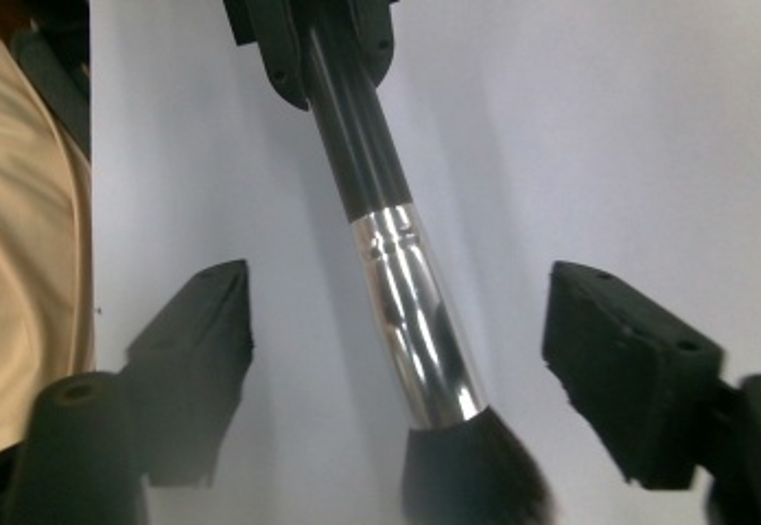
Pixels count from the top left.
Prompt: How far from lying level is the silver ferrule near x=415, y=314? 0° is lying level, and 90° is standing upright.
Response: 2 degrees

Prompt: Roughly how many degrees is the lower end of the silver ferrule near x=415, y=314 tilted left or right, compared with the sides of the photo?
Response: right by 18 degrees

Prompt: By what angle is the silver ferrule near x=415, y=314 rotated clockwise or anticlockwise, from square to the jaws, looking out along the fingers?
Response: anticlockwise by 19 degrees

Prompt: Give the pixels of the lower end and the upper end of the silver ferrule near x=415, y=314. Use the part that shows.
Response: x=450, y=424 and x=381, y=210

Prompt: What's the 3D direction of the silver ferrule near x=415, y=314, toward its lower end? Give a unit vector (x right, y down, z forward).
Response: (0.30, 0.94, -0.15)

